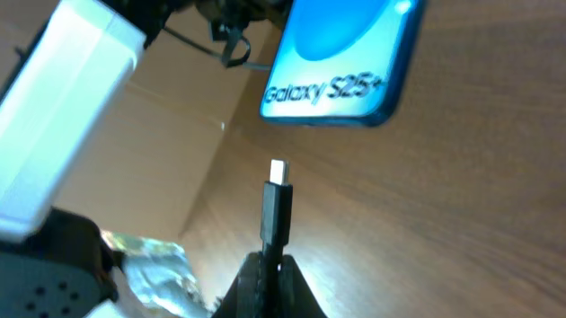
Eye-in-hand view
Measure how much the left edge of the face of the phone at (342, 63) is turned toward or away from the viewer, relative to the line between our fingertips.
46° away
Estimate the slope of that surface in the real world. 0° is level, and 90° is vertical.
5°
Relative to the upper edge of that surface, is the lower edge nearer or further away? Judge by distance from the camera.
nearer
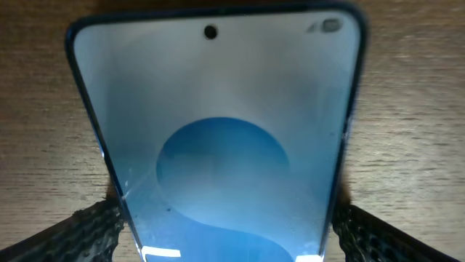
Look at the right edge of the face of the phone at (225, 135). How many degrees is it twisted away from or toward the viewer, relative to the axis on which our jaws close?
0°
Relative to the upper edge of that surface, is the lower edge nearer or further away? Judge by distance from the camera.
further away
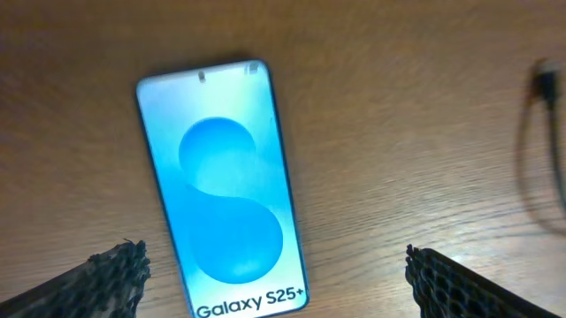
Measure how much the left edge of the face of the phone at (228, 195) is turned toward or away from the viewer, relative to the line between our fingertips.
6° toward
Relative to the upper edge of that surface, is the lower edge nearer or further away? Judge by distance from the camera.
further away
